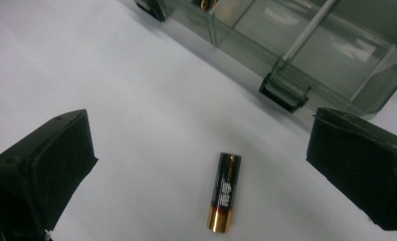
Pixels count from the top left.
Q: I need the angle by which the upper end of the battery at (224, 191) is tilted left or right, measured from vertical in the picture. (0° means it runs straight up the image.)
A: Right by 11°.
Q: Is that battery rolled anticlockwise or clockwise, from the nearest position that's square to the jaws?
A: Clockwise.
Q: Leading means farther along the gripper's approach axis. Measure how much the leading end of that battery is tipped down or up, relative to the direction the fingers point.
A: Up by 69°.
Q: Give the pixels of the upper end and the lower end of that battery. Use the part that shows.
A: (231, 153) and (216, 232)
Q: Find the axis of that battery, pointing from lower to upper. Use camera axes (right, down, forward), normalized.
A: [0.19, -0.98, 0.08]
